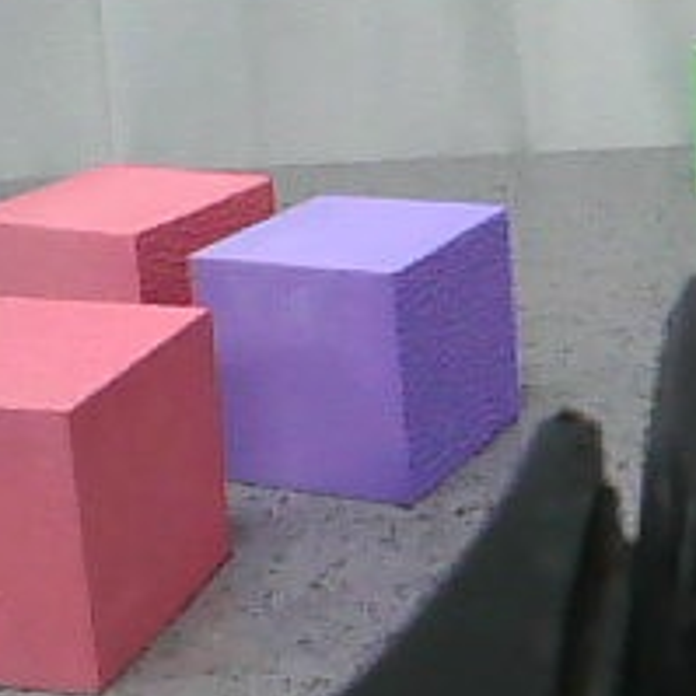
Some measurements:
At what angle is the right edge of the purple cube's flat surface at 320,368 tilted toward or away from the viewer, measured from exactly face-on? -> Toward by 34 deg
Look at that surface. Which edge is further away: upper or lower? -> Lower
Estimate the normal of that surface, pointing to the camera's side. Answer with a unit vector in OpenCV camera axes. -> (-0.51, 0.34, -0.79)
